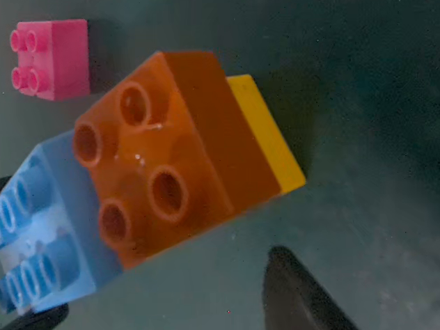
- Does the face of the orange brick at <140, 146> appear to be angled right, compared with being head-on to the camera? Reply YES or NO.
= NO
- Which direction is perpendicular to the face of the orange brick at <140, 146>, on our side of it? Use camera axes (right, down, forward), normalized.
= x=-0.53, y=0.09, z=-0.84
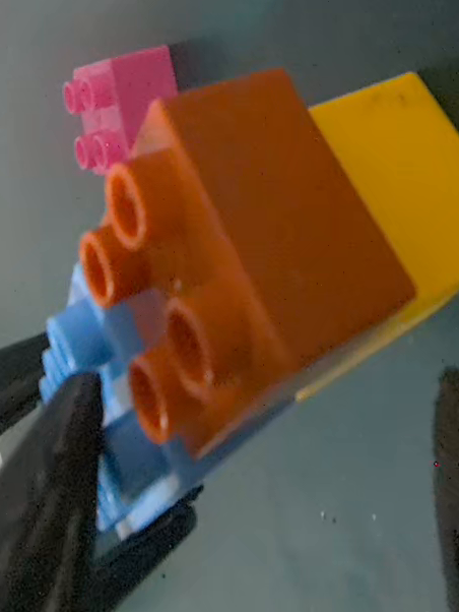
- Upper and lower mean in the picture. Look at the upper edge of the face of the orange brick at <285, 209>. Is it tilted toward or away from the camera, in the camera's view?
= away from the camera
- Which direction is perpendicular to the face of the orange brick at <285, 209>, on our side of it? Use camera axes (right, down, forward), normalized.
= x=0.32, y=-0.34, z=-0.88
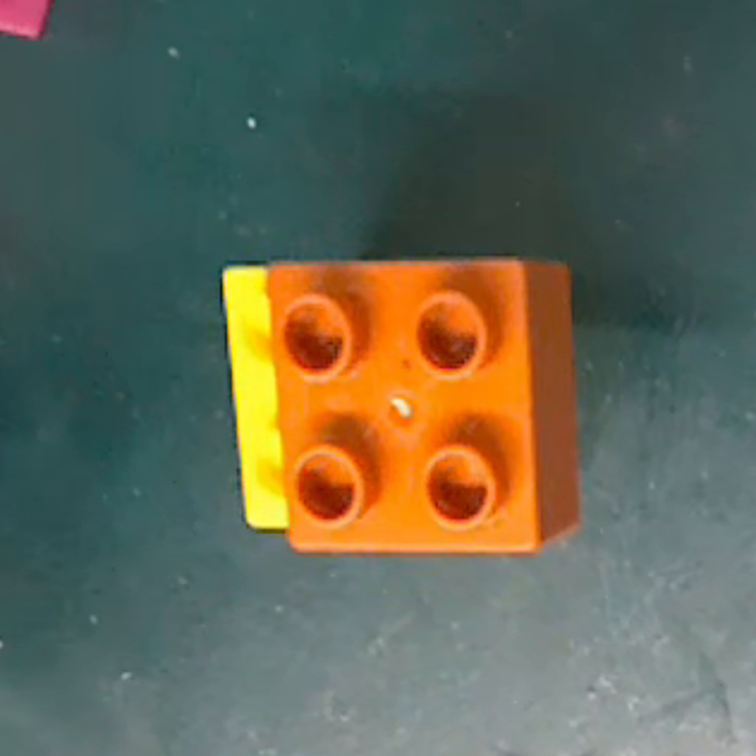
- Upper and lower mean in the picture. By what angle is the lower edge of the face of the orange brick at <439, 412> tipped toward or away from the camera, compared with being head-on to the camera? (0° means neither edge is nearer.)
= away from the camera by 3°
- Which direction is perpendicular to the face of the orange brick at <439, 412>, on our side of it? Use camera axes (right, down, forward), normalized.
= x=-0.32, y=0.04, z=-0.95
